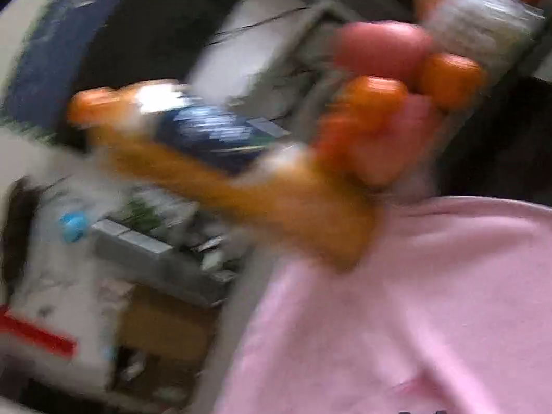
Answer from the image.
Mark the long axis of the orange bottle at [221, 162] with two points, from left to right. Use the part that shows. [76, 93] and [370, 243]
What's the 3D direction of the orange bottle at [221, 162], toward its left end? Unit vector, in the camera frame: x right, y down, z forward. x=-0.87, y=-0.46, z=-0.18
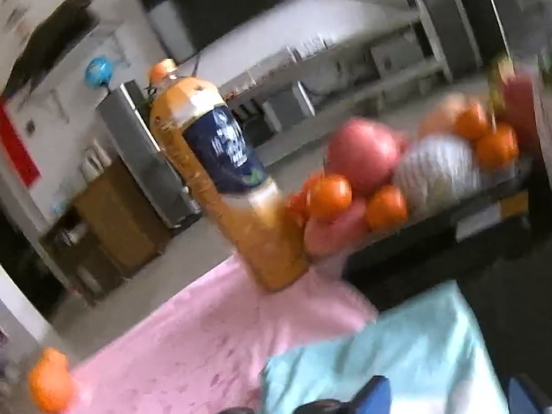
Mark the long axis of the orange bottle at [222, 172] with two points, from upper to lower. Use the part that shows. [158, 63] and [295, 279]
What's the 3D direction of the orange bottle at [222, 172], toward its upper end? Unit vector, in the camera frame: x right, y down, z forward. x=-0.54, y=-0.80, z=-0.27
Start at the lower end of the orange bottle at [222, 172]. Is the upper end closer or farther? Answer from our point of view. closer
